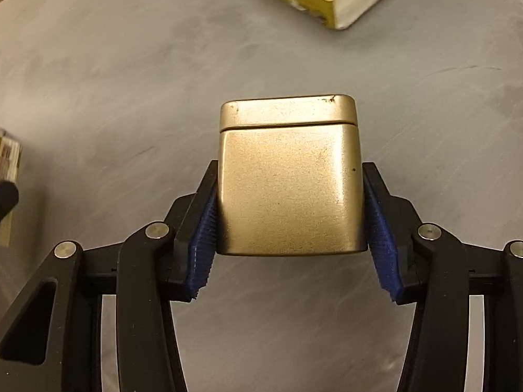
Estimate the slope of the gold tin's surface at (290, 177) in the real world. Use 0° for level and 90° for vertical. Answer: 7 degrees
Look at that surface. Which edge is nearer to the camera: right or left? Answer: right
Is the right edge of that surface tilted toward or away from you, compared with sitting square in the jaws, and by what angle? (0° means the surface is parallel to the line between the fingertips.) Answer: 9 degrees toward
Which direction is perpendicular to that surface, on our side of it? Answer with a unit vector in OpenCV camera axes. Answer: [-0.23, -0.07, -0.97]
